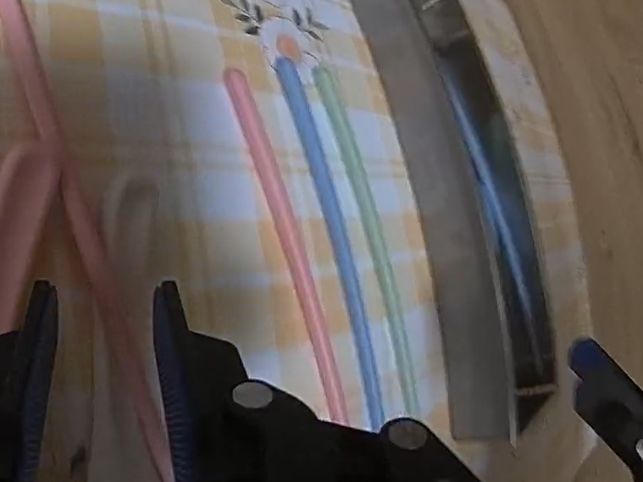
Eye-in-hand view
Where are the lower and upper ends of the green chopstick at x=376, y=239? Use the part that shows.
x=413, y=418 and x=318, y=65
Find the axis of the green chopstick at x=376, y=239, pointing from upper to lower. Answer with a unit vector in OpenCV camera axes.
[0.28, 0.96, 0.01]
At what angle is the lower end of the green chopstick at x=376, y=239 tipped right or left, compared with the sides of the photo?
15° right
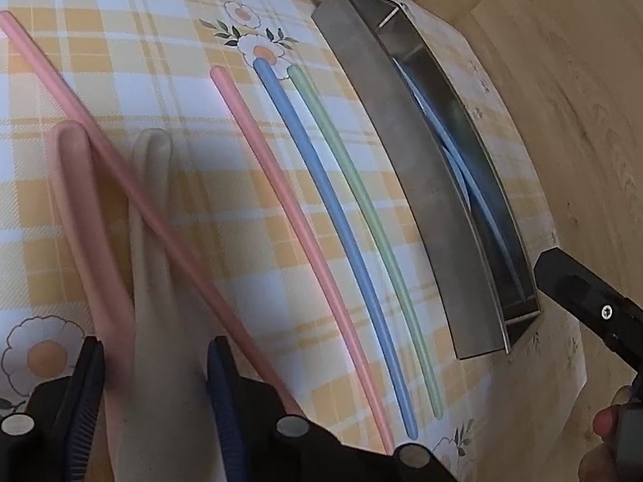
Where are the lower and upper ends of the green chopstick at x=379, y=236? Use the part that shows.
x=439, y=417 and x=291, y=66
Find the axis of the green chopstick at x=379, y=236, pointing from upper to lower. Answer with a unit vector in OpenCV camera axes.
[0.40, 0.91, -0.07]
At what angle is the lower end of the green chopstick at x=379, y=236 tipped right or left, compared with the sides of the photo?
23° right
